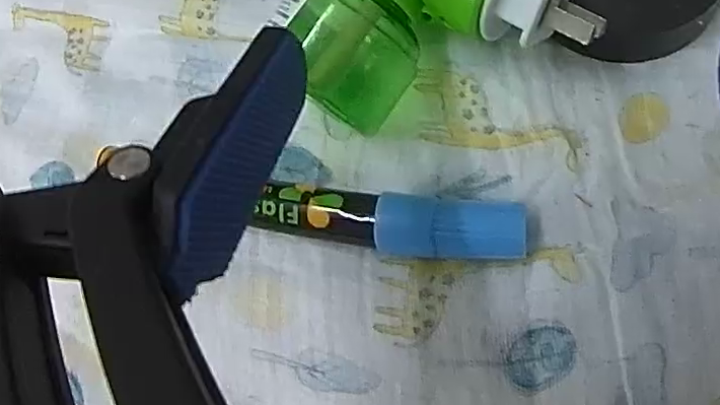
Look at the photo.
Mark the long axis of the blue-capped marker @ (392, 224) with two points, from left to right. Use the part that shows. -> (252, 201) and (535, 234)
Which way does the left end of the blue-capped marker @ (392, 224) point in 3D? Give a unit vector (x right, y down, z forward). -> [-0.97, -0.11, 0.24]
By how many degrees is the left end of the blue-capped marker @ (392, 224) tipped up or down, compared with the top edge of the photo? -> 7° up
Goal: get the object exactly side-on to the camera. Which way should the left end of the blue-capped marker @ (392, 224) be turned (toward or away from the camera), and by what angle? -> Turn it 11° toward the camera
